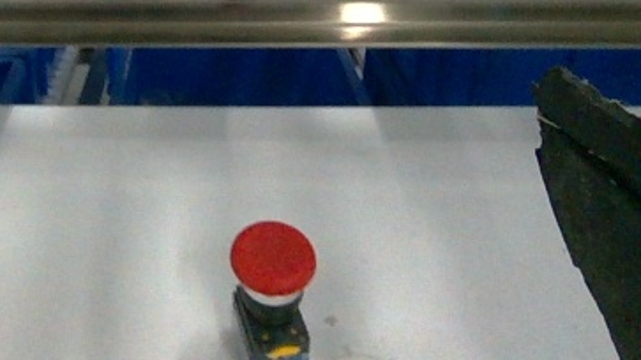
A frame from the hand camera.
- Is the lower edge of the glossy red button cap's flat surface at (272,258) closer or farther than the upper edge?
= Closer
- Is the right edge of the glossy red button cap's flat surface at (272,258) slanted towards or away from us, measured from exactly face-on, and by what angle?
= 7 degrees away from us
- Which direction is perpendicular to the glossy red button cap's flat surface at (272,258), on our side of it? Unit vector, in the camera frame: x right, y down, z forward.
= x=0.14, y=-0.62, z=-0.77
